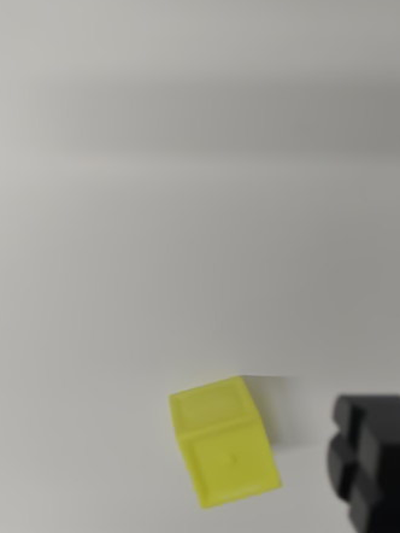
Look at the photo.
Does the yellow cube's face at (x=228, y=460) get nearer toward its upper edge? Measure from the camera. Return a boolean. True
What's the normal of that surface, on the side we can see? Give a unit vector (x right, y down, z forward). x=0.17, y=0.25, z=-0.95
